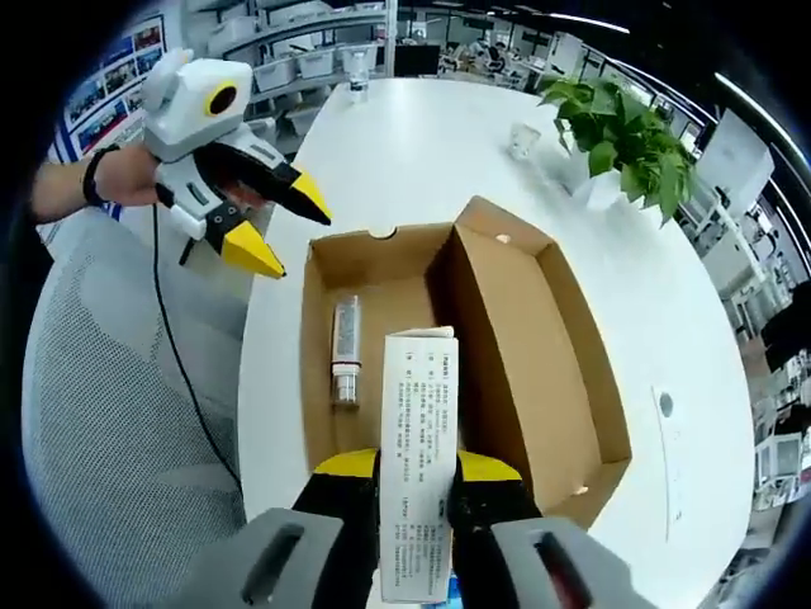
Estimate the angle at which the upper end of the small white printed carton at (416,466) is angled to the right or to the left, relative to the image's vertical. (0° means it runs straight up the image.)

3 degrees to the right.

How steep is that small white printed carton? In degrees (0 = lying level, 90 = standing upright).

9 degrees.

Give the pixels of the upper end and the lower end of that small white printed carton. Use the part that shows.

(423,325) and (408,603)

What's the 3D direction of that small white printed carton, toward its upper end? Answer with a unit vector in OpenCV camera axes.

(0.06, -0.92, 0.38)

